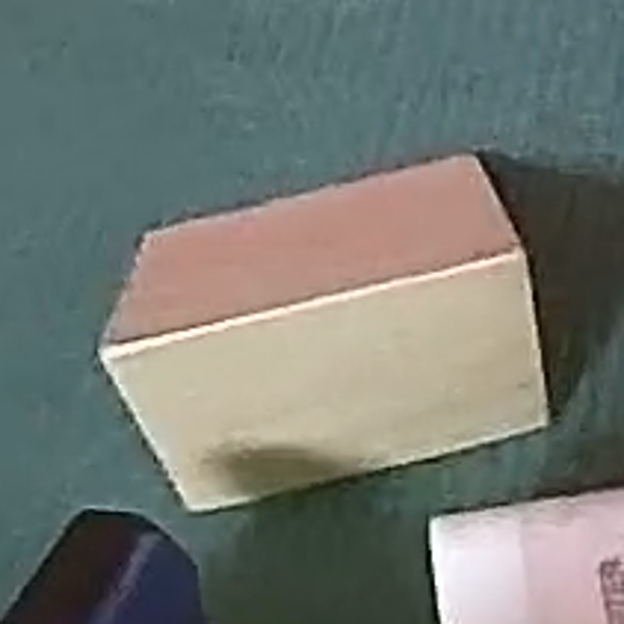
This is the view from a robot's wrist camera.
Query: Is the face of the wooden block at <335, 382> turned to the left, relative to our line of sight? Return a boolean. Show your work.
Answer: Normal (right, down, forward): (0.12, 0.73, -0.68)
Result: false
